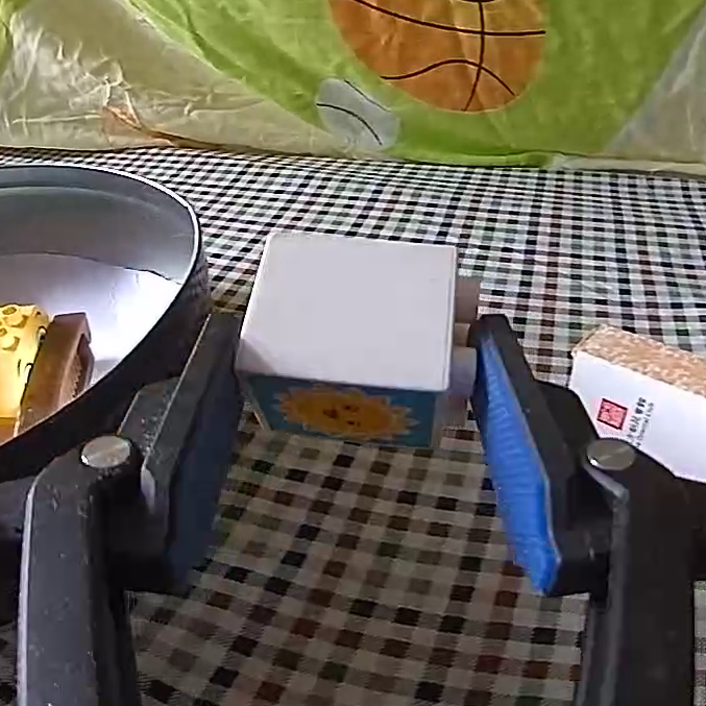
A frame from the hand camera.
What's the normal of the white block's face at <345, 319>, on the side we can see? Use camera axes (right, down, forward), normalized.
x=-0.02, y=-0.41, z=-0.91
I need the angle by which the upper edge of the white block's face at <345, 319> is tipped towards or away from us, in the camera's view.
27° away.
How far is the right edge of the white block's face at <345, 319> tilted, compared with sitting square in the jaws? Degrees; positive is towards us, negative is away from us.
1
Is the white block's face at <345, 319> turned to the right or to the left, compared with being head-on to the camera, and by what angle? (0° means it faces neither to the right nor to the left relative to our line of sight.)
2° left.
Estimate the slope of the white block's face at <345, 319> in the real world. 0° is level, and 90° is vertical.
28°.
